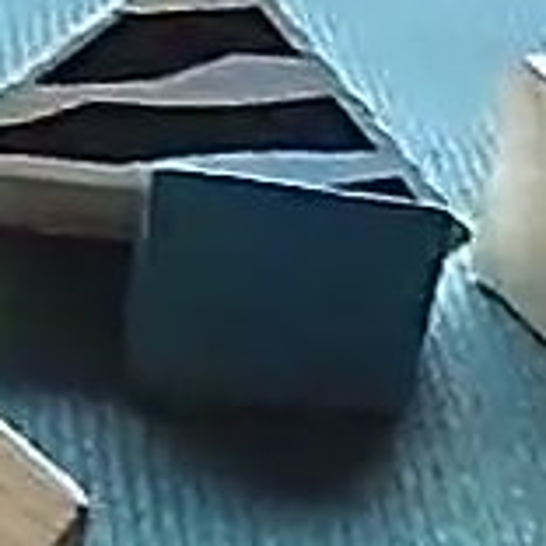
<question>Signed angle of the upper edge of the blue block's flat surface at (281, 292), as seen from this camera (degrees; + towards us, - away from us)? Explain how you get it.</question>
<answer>Normal (right, down, forward): [0.03, 0.53, -0.85]
Result: 33</answer>
